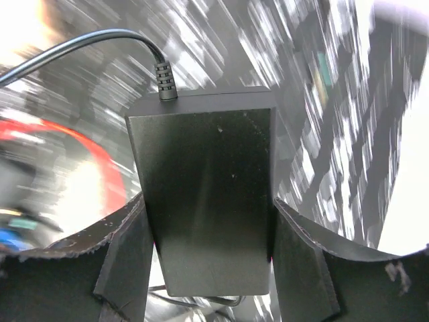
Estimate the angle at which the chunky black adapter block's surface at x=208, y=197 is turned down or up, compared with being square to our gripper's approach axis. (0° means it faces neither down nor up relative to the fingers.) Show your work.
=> Normal (right, down, forward): [-0.04, 0.47, -0.88]
Fingers: [0.00, -0.76, 0.65]
Result: Up by 21°.
